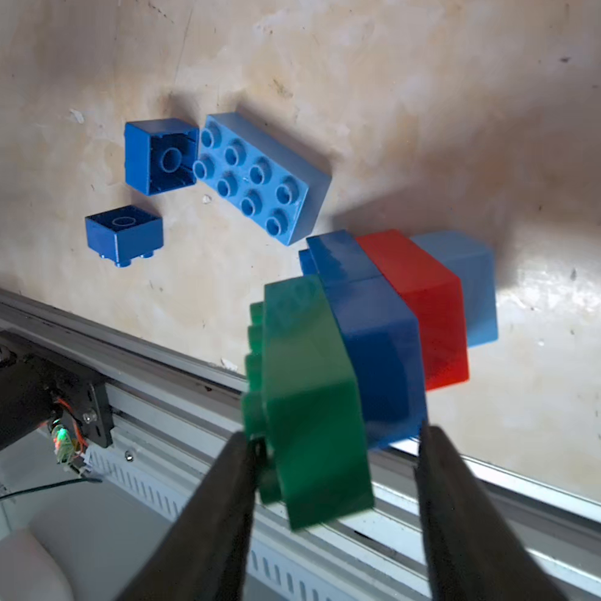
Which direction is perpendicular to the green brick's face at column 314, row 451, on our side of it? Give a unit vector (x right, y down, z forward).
x=0.08, y=0.22, z=-0.97

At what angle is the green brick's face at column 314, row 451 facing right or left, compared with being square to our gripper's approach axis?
10 degrees right

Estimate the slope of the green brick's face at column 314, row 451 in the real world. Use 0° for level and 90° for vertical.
42 degrees

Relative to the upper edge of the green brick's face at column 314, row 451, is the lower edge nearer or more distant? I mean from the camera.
More distant

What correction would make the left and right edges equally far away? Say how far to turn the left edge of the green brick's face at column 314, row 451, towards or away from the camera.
Turn it 8 degrees away from the camera

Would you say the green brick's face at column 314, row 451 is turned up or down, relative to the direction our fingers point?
Up

